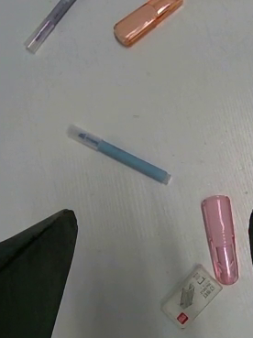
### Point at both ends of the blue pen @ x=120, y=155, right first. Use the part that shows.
x=169, y=180 and x=67, y=129

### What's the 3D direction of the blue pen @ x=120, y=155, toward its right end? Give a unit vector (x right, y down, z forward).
x=0.86, y=0.43, z=-0.28

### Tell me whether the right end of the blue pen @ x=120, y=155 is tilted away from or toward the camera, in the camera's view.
Toward the camera.

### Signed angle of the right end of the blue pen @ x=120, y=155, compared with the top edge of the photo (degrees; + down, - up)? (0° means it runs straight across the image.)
26

